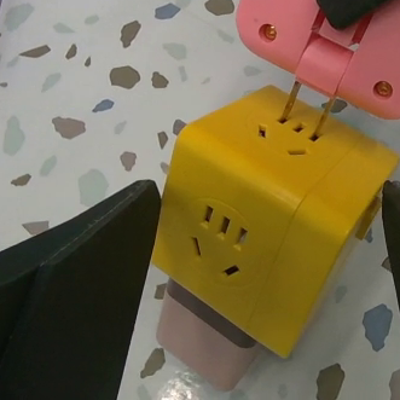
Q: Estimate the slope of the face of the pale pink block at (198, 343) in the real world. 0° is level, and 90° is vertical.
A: 56°
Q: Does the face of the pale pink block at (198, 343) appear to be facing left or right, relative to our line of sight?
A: left
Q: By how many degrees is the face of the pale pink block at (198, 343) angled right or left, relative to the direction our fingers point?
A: 31° left
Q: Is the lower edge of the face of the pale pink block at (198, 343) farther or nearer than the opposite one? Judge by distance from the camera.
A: farther
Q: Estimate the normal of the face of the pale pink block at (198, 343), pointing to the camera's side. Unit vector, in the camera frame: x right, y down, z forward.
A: (-0.62, 0.51, -0.60)
